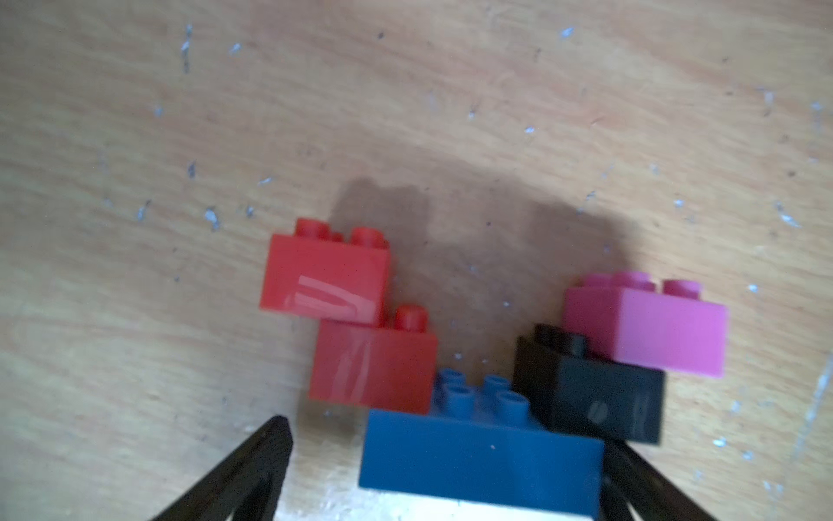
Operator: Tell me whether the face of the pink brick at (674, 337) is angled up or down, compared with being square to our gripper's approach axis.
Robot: Up
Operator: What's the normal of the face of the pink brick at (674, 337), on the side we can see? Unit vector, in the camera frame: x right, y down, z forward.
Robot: x=0.00, y=-0.10, z=-0.99
